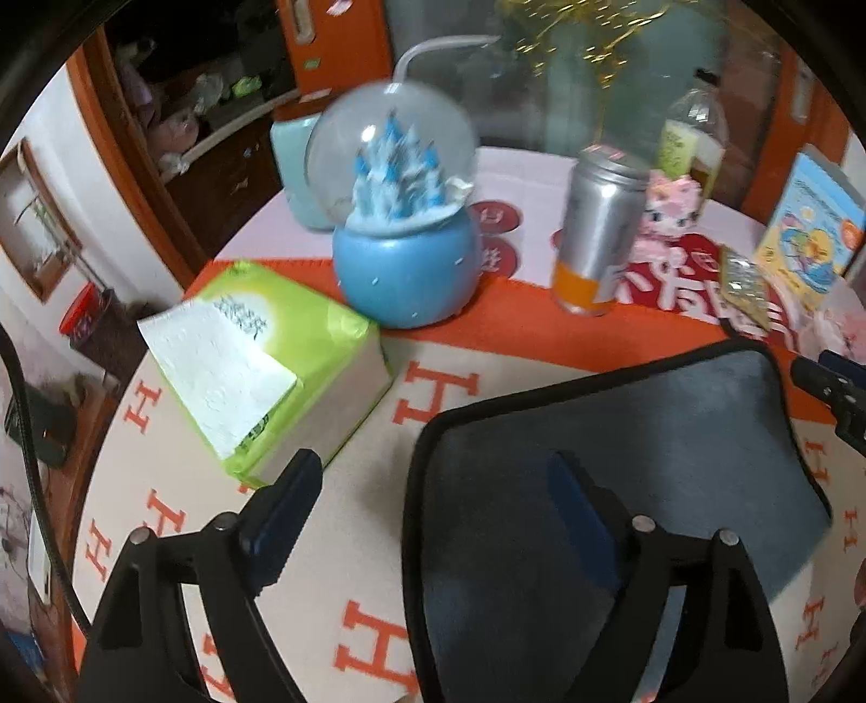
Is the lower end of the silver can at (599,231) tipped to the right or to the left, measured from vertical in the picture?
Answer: left
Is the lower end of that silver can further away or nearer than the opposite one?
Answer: further away
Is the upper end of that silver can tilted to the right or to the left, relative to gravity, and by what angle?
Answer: left by 4°
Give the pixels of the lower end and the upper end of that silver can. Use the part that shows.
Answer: (580,314) and (612,147)
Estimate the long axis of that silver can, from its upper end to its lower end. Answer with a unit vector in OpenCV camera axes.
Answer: [0.08, 0.69, 0.72]
